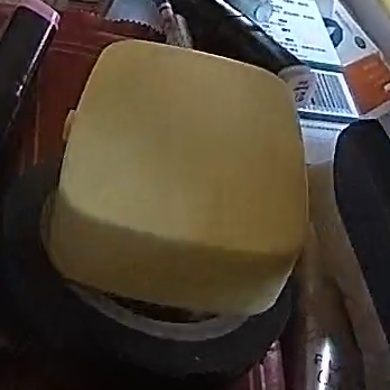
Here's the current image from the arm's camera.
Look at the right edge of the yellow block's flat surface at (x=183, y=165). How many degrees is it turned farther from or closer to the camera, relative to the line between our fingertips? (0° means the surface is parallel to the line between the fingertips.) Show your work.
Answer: Normal (right, down, forward): (0.21, -0.49, -0.85)
Line between the fingertips: (1.00, -0.01, 0.06)
Result: Farther by 9°
